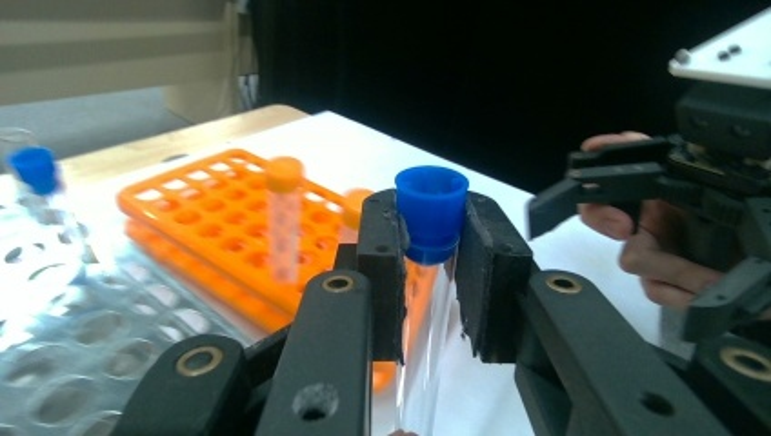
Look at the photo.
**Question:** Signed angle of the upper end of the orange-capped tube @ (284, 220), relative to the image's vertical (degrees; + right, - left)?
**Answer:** 2

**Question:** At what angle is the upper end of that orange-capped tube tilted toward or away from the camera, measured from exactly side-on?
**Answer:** toward the camera by 44 deg

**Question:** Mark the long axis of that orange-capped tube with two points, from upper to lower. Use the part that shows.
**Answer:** (286, 157) and (283, 284)

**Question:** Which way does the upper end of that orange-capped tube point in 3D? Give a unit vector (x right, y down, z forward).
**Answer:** [0.19, -0.74, -0.64]

